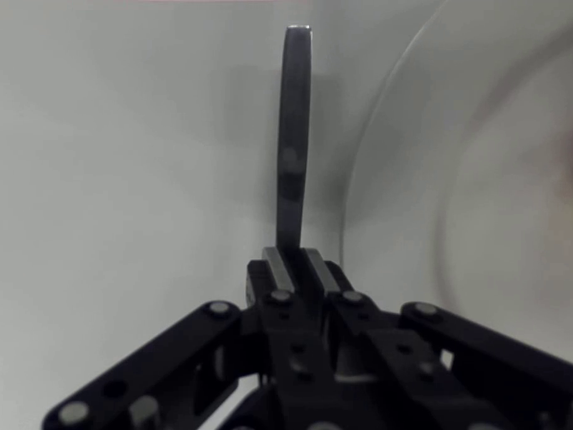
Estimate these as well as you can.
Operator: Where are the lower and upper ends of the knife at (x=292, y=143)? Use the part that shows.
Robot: (x=287, y=250) and (x=298, y=25)
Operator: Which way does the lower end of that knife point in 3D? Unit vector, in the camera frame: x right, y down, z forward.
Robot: x=-0.04, y=0.99, z=0.13
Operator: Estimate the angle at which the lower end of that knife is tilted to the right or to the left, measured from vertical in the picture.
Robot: 3 degrees to the left
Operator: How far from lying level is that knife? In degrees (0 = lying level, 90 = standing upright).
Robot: 2 degrees
